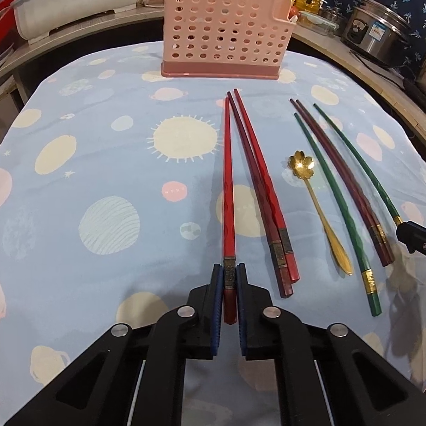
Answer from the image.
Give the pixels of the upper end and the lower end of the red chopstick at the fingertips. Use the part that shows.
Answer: (226,94) and (229,324)
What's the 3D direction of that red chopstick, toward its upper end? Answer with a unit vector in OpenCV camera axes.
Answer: [0.03, -0.82, 0.57]
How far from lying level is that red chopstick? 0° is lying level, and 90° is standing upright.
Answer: 6 deg
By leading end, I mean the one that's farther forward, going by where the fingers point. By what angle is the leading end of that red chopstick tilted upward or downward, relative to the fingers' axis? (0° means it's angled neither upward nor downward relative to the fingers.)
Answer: Upward by 40 deg
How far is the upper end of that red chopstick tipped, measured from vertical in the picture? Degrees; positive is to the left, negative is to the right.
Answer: 1
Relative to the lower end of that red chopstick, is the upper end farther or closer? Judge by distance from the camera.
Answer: Farther
